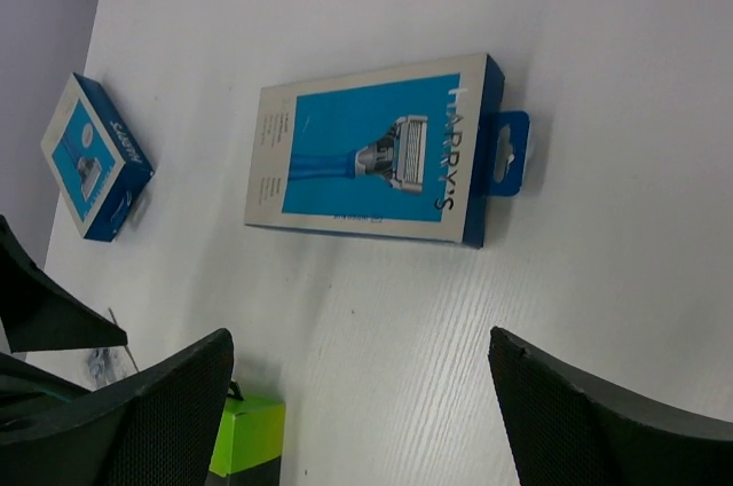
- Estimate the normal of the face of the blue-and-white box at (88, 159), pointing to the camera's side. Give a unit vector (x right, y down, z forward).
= [-0.53, -0.12, -0.84]
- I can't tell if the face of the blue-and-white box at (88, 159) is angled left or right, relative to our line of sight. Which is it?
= Left
